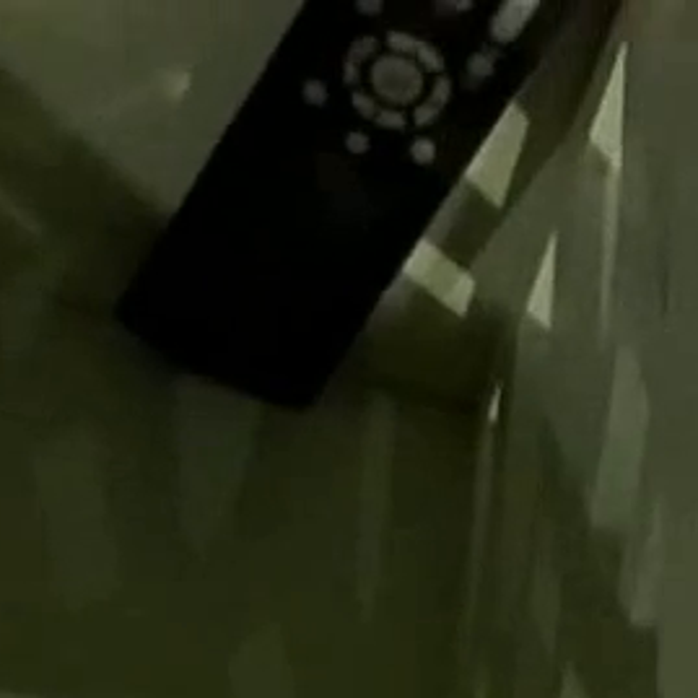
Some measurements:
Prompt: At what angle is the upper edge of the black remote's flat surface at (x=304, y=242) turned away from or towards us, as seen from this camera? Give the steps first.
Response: Normal (right, down, forward): [-0.22, 0.68, -0.70]
Result: Towards us by 41 degrees

